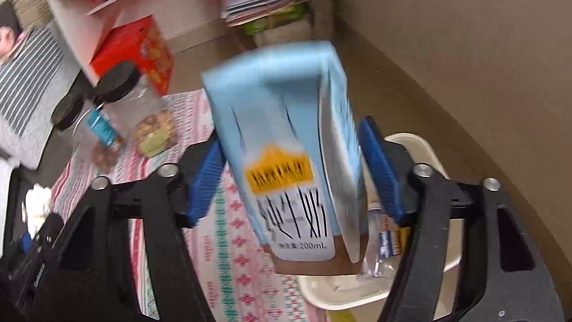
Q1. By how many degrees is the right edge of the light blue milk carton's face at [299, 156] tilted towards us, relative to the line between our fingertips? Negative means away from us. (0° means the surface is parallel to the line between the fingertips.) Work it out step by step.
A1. Normal (right, down, forward): (-0.07, 0.34, -0.94)
Line between the fingertips: (1.00, 0.01, -0.04)
Result: 1

